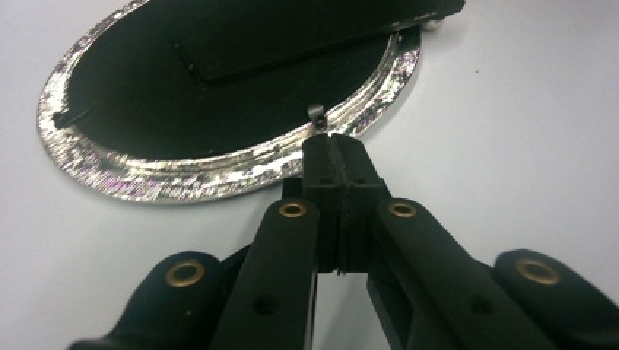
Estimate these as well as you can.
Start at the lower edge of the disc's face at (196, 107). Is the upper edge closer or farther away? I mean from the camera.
farther away
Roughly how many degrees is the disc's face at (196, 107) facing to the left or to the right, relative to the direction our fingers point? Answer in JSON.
{"direction": "left", "degrees": 1}
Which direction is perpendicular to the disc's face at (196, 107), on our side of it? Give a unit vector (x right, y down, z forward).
x=-0.01, y=-0.44, z=-0.90
